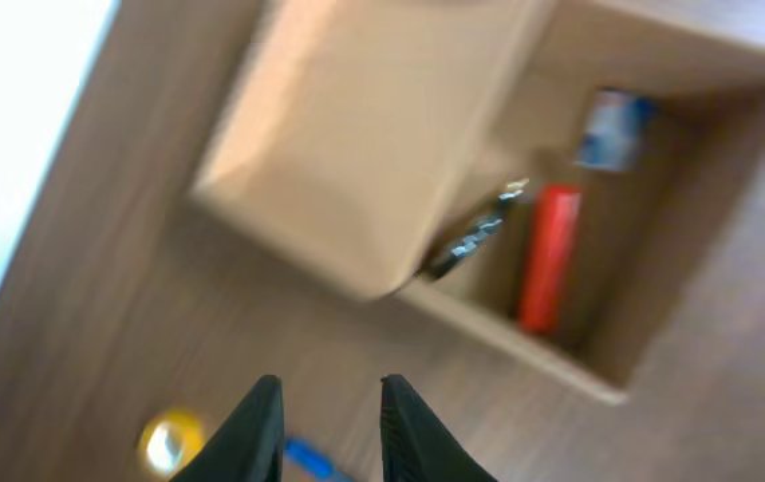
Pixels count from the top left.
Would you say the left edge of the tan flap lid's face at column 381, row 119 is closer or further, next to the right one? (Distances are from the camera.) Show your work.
Normal (right, down, forward): x=-0.34, y=-0.09, z=-0.94
Result: Further
